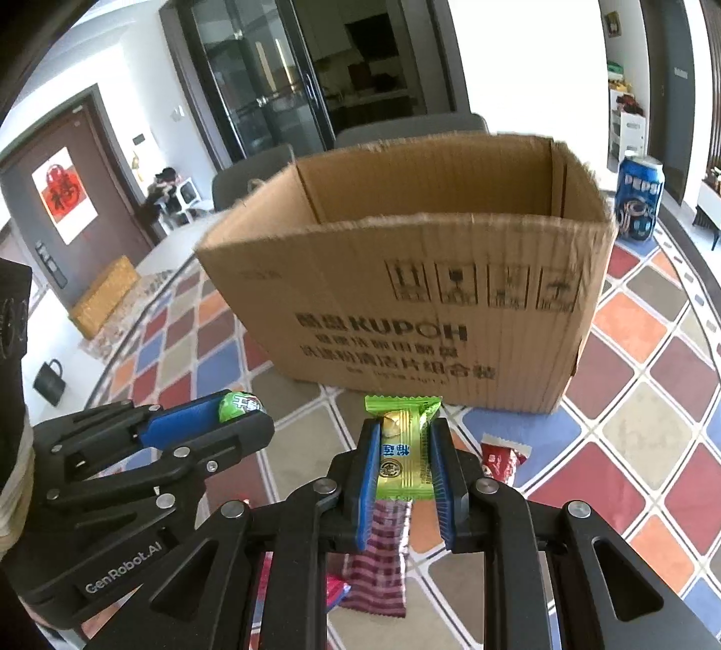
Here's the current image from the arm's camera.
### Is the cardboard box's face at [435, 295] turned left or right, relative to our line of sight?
Left

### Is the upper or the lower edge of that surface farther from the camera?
Lower

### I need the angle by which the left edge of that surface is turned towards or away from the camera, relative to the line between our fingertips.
15° away

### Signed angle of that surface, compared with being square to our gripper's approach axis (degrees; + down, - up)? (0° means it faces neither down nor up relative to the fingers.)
40

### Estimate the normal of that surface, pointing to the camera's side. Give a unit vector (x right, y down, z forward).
x=-0.35, y=0.75, z=-0.57

